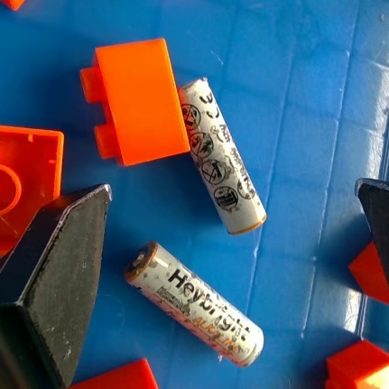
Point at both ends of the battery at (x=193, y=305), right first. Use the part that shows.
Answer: (x=257, y=356) and (x=134, y=258)
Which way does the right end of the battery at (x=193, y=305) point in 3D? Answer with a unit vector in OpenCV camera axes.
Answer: [0.71, 0.64, 0.30]
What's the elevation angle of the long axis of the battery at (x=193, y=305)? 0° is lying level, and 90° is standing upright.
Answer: 1°
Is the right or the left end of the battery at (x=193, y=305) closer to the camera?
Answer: left
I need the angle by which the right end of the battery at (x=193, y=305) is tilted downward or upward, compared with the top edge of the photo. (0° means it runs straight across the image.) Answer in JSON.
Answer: {"direction": "down", "degrees": 38}
